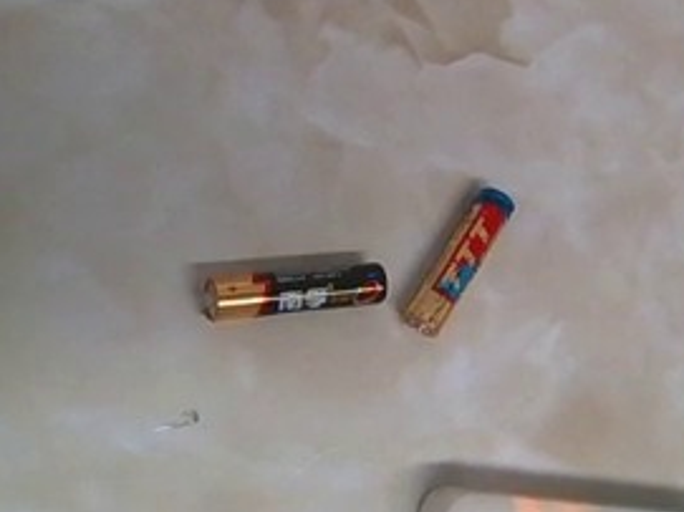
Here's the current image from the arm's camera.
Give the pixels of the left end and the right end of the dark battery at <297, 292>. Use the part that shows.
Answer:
<205, 301> and <387, 283>
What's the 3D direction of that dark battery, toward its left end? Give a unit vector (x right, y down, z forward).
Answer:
x=-0.92, y=0.07, z=-0.39
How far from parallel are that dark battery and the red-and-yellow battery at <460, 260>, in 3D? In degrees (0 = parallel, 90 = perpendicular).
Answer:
48 degrees
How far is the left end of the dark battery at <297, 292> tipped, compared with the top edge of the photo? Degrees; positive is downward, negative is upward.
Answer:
6
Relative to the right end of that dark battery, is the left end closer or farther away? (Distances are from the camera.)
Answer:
Closer
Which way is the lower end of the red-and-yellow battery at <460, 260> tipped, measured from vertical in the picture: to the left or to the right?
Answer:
Left
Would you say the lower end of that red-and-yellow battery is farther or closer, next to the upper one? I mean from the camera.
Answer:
Closer
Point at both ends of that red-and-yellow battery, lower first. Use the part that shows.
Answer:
<417, 330> and <502, 192>
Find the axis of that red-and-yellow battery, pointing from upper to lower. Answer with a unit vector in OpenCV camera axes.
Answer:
x=-0.54, y=0.79, z=-0.30
